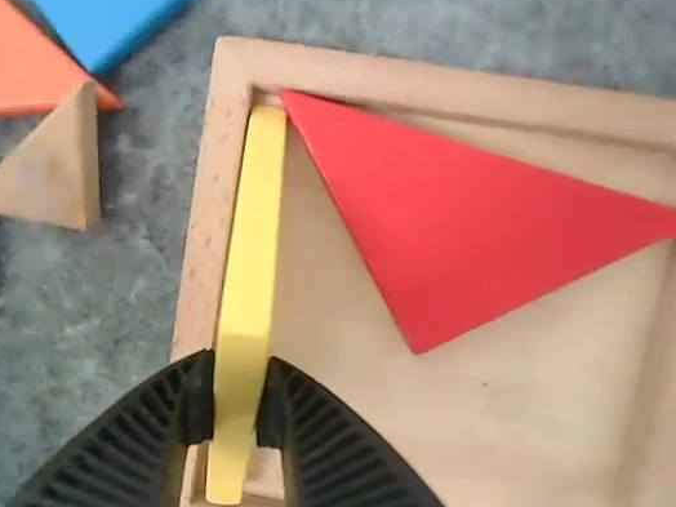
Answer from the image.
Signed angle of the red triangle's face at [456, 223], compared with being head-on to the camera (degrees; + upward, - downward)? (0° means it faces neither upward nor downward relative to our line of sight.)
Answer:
-1
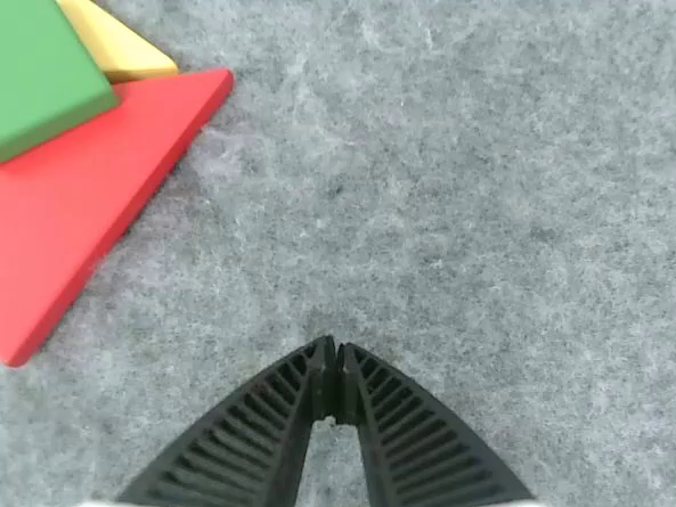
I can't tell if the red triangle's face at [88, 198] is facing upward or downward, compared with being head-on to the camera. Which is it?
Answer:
up
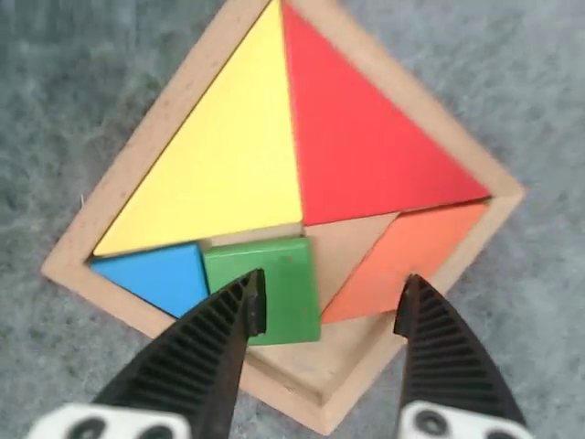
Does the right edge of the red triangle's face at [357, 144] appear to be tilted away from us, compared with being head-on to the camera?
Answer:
yes
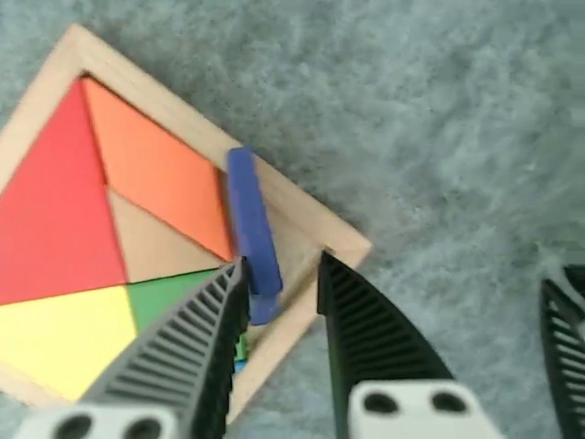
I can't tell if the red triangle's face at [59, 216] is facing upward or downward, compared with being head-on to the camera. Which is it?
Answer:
down
